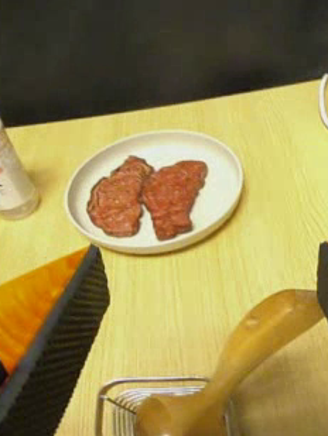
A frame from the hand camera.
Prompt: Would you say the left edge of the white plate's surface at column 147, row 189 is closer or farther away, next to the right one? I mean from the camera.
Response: farther away

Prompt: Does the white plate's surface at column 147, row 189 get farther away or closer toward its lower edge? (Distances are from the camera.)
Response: closer

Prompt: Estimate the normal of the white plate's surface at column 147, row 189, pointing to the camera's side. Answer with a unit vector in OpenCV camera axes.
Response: (-0.23, -0.61, -0.76)

